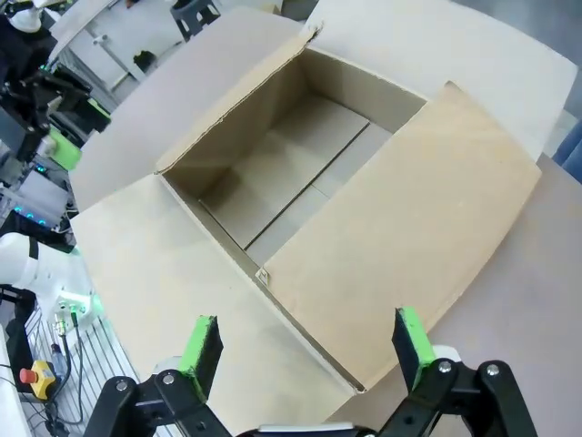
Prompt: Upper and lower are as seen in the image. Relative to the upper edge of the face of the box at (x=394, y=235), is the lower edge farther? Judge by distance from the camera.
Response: No.

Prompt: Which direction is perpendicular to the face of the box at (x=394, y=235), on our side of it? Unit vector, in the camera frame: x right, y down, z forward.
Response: (-0.13, -0.19, -0.97)

